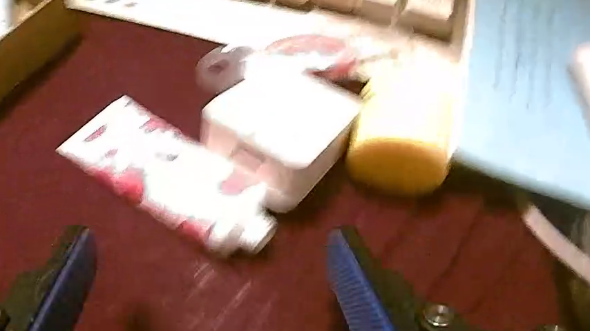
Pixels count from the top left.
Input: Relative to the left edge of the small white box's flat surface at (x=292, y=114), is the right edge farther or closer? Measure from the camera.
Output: farther
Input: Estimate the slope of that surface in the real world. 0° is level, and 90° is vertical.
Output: 21 degrees
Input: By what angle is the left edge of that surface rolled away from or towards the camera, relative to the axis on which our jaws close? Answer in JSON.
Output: {"direction": "towards", "degrees": 5}
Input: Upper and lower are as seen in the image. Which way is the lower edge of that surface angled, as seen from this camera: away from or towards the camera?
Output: towards
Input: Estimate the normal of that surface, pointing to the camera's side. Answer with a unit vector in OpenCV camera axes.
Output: [0.21, -0.74, -0.64]
